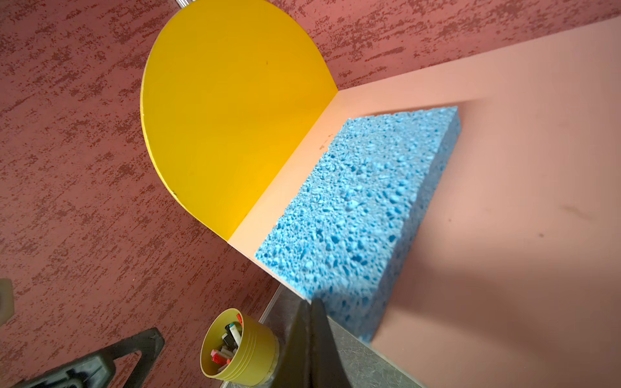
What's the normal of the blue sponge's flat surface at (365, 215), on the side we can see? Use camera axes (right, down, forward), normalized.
[-0.52, -0.57, -0.63]
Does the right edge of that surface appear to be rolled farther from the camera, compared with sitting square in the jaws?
no
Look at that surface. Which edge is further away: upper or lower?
upper
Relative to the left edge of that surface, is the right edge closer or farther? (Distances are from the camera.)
closer
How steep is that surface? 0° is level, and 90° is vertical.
4°
